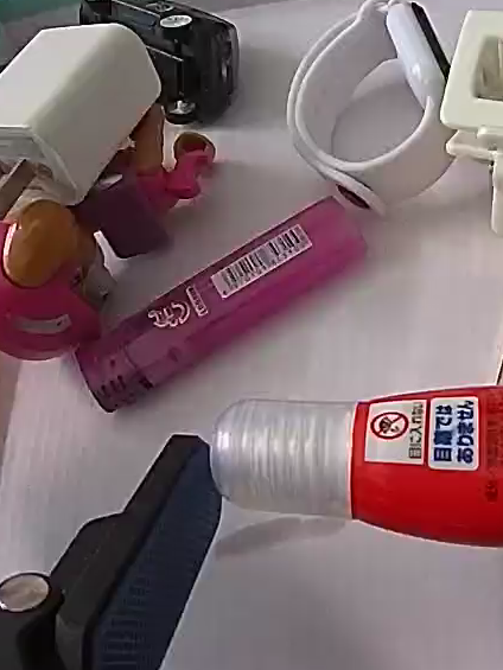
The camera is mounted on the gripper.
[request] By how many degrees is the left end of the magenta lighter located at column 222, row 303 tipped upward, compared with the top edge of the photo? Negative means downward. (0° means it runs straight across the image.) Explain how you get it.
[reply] Ends: left column 90, row 390; right column 356, row 217
Result: -33
